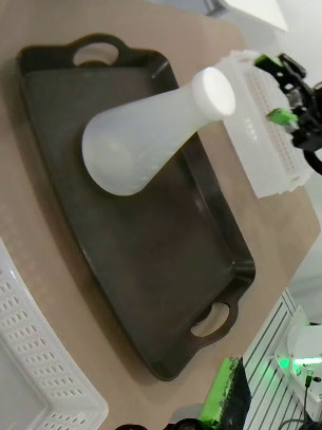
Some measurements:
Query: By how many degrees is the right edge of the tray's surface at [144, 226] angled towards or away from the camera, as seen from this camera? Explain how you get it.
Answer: Normal (right, down, forward): (0.70, -0.31, -0.64)
Result: away by 44°
